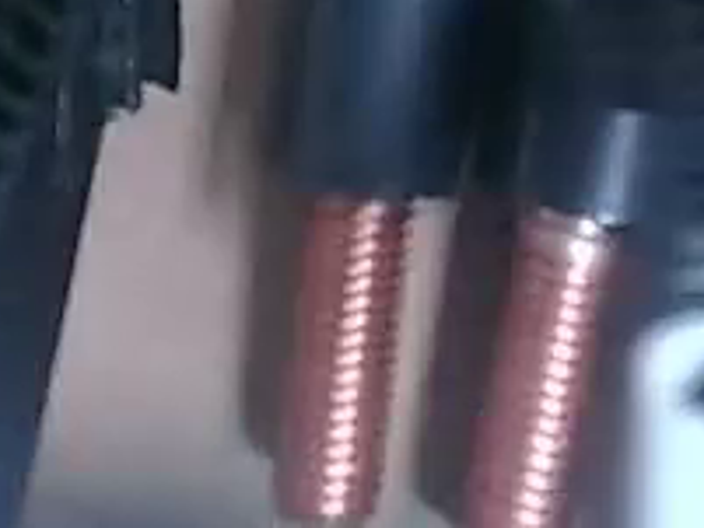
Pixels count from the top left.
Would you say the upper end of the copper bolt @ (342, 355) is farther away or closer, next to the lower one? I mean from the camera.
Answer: Closer.
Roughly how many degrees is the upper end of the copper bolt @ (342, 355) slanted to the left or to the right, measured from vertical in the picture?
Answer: 7° right.
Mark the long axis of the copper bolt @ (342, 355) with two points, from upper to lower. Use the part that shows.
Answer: (362, 196) and (320, 527)
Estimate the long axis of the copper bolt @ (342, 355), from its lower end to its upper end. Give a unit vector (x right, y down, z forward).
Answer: (0.14, -0.95, -0.28)
